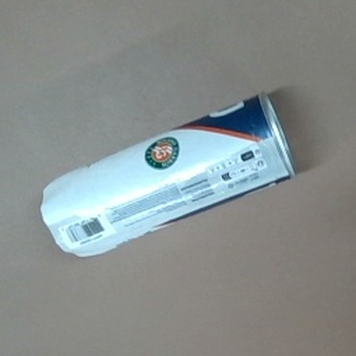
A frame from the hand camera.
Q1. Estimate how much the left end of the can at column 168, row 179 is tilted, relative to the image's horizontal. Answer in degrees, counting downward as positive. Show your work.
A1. Ends: left column 49, row 231; right column 282, row 131
Result: 23

